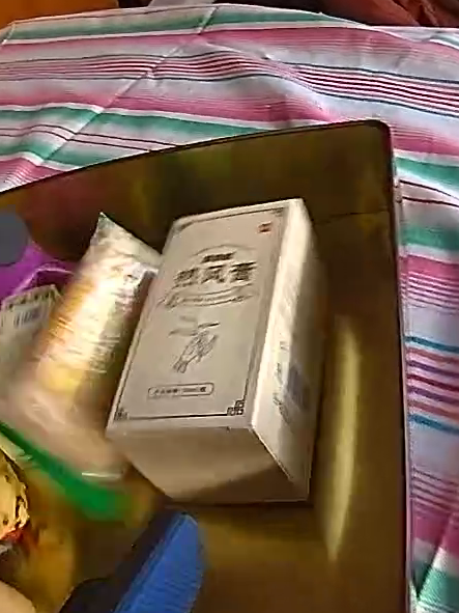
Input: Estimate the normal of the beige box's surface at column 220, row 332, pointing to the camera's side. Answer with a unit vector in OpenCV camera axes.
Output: (-0.37, -0.62, -0.69)
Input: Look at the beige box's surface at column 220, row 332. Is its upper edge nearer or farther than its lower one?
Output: Farther
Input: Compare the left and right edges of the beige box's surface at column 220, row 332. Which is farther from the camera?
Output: The left edge
